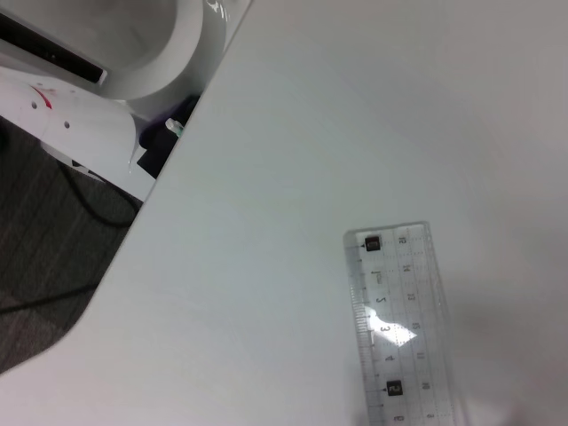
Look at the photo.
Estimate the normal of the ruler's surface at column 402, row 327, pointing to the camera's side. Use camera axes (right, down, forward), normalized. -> x=-0.17, y=-0.02, z=-0.98
